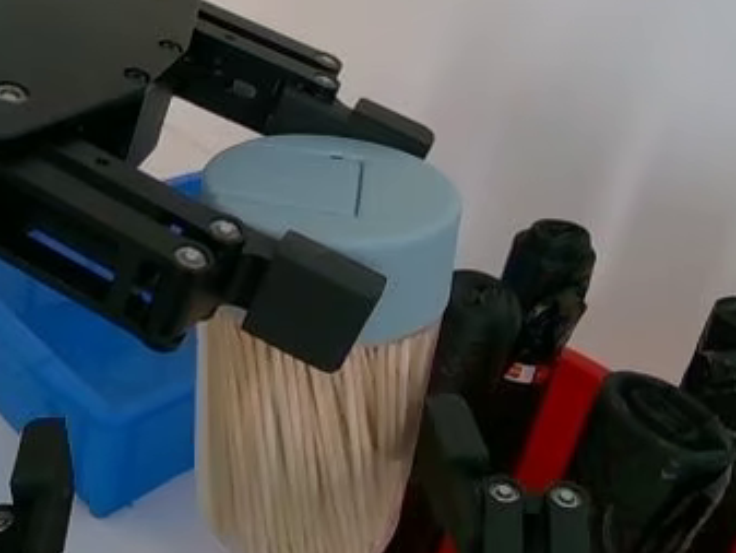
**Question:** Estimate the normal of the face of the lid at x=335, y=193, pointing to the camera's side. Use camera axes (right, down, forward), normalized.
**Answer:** (0.18, -0.83, -0.52)

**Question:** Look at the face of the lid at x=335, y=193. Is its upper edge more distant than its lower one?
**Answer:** Yes.

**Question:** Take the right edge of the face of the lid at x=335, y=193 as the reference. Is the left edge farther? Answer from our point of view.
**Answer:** No.

